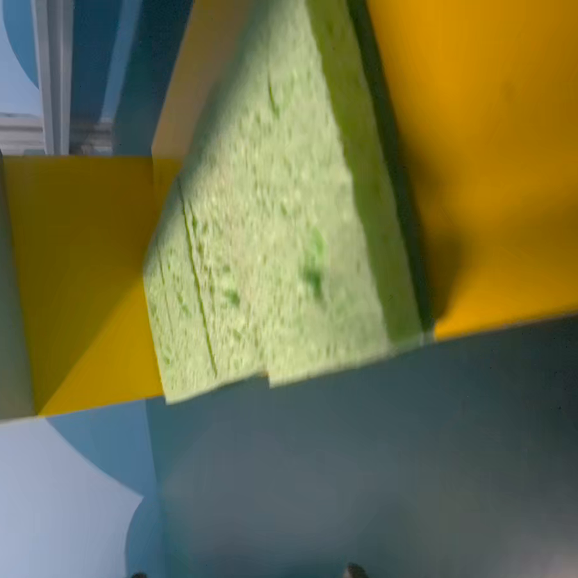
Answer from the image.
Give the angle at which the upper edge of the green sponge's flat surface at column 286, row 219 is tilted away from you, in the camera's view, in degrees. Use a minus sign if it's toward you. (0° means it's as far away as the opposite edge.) -2
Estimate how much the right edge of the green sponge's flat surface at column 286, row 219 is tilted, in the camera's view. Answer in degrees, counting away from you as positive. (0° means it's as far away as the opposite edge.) -61
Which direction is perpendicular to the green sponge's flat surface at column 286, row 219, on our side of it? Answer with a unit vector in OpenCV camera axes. x=-0.87, y=0.08, z=-0.49
